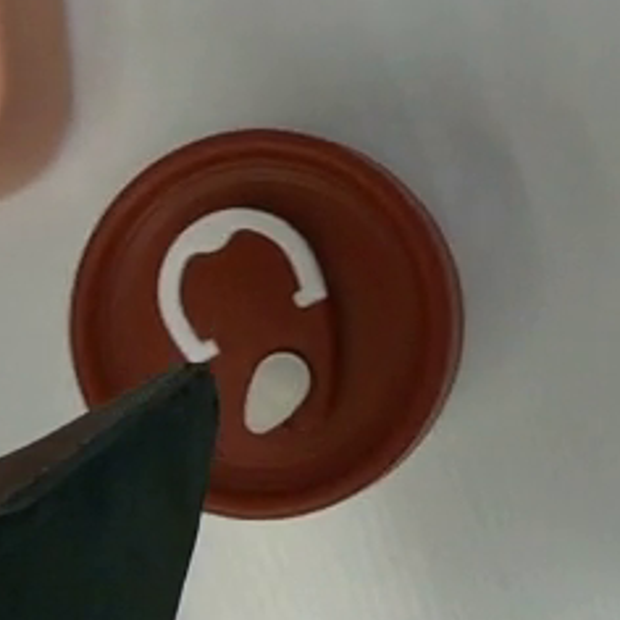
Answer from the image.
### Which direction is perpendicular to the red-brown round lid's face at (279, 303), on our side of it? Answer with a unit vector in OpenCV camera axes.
x=-0.28, y=0.02, z=-0.96

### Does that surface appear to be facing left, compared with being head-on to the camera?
Yes

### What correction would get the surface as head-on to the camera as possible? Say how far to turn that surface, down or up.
Turn it 1 deg up

